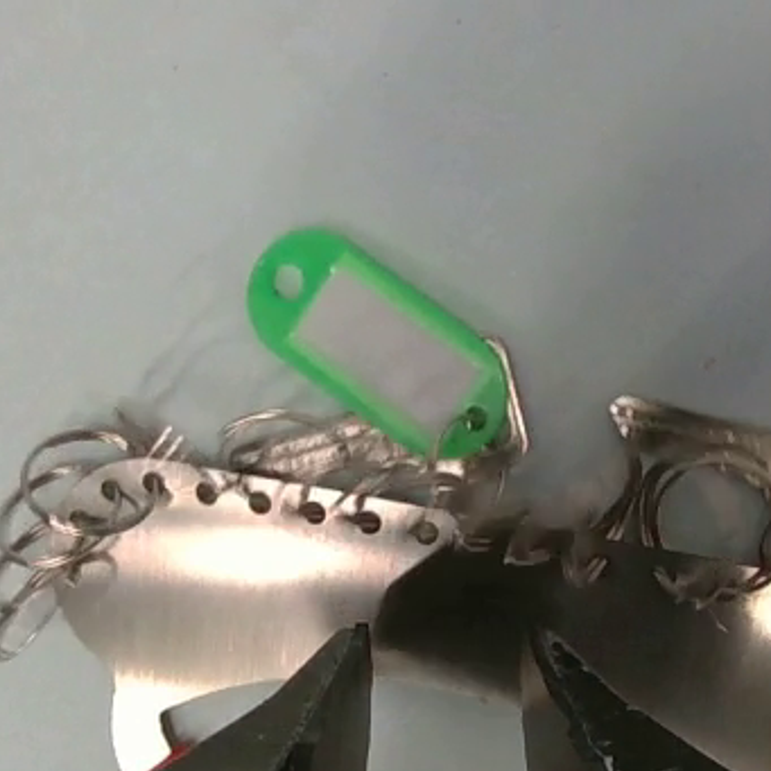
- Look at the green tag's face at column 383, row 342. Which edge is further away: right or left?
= the left edge
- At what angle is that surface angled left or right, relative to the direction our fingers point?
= 13° left
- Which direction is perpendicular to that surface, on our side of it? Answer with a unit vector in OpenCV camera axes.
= x=-0.25, y=0.00, z=-0.97
